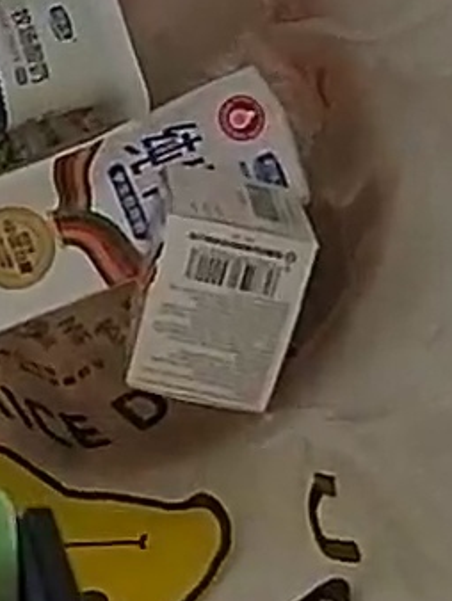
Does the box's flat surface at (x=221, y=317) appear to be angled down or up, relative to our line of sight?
Down.
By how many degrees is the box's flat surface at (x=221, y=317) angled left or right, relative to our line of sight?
Left by 8°.
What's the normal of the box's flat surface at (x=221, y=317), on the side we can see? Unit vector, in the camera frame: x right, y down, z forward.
x=-0.13, y=0.32, z=-0.94
